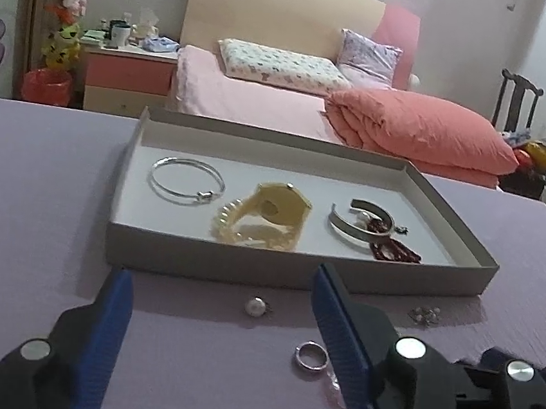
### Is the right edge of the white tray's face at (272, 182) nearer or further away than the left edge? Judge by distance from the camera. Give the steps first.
Normal (right, down, forward): x=0.29, y=-0.81, z=-0.52
Result: further away

